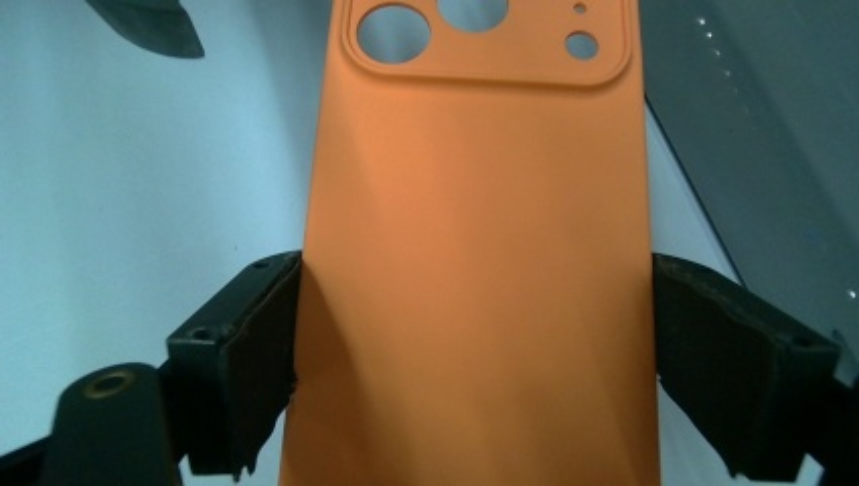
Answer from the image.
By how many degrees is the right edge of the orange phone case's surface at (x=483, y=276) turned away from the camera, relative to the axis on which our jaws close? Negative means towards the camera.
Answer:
-2
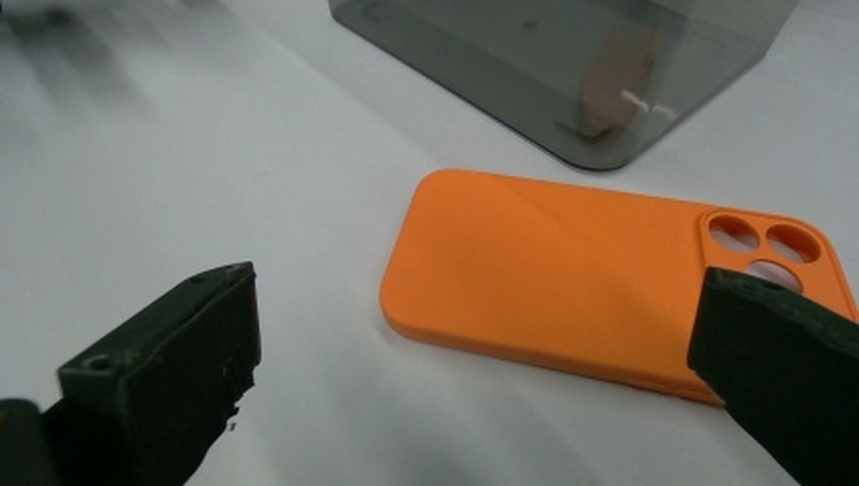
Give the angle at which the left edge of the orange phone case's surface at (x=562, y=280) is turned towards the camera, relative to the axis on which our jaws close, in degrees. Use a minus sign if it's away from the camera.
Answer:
-3
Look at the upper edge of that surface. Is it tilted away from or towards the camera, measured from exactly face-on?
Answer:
away
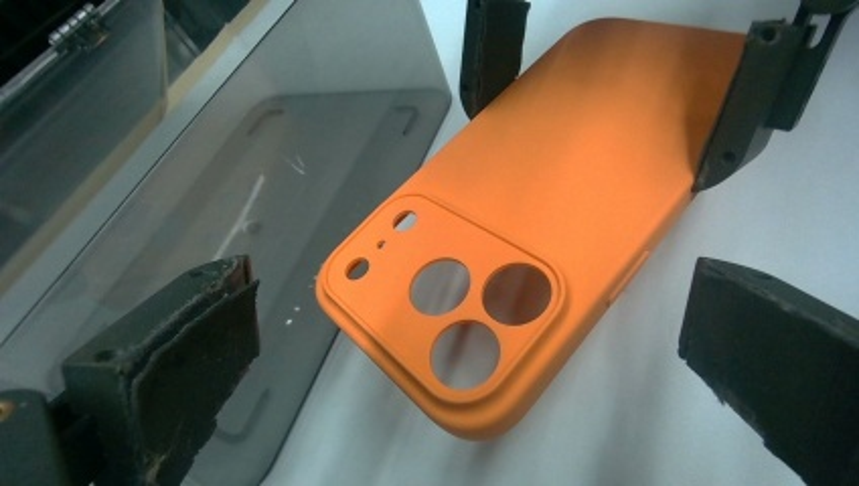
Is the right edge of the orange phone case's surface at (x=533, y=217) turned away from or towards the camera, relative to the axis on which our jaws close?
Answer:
towards
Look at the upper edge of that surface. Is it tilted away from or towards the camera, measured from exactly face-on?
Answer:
away
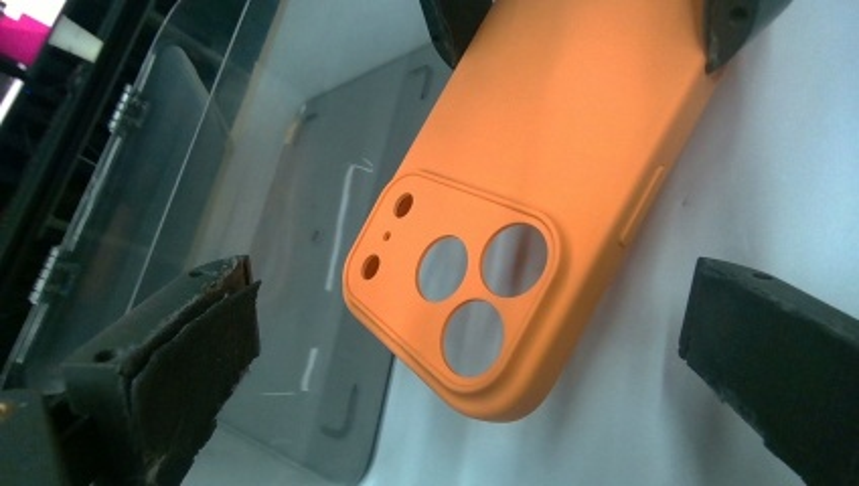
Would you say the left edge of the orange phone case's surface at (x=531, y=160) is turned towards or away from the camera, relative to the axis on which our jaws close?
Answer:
away
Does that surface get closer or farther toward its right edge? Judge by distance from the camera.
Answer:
closer
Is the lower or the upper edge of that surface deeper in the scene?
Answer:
upper
